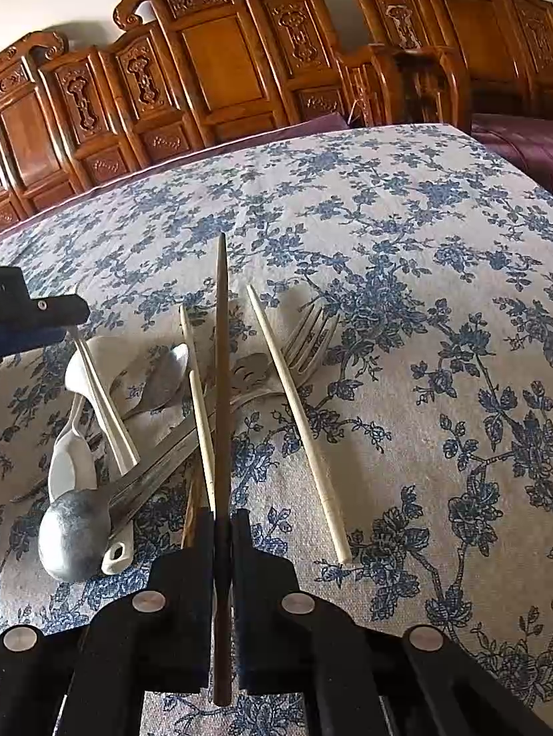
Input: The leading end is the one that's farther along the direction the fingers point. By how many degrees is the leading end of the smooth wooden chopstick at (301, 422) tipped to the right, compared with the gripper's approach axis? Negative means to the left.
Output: -11
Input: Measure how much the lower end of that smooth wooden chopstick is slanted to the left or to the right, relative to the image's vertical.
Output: to the right by 20 degrees
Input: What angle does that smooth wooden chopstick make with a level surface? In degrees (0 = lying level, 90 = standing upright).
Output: 2 degrees
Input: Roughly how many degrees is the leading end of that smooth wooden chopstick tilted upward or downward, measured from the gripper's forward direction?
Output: upward by 36 degrees
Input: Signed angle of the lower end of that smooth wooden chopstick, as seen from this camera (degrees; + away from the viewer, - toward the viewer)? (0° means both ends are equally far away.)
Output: -41
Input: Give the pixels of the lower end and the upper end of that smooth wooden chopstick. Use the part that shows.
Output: (348, 563) and (248, 284)
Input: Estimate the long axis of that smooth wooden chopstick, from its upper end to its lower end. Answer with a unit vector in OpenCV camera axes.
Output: [0.25, 0.68, -0.69]
